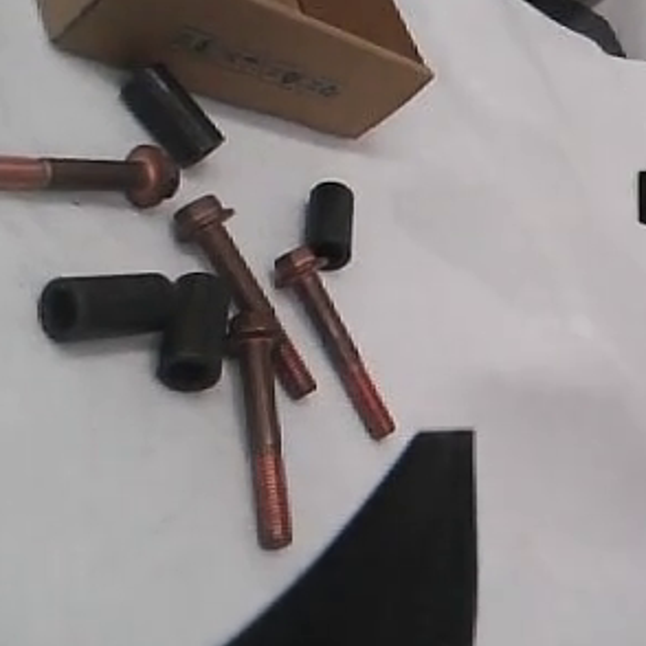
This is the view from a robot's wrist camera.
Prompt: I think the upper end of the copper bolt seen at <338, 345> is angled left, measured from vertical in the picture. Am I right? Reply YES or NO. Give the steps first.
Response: Ends: upper <291, 253>; lower <385, 436>
Result: YES

